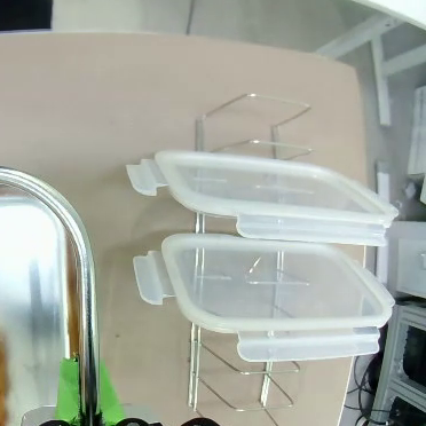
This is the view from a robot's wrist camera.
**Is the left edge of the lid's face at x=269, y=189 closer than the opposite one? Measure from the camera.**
yes

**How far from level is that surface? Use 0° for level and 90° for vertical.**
68°

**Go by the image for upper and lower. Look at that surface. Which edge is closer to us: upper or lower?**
the lower edge

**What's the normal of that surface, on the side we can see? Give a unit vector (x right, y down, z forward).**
(0.17, -0.93, -0.34)

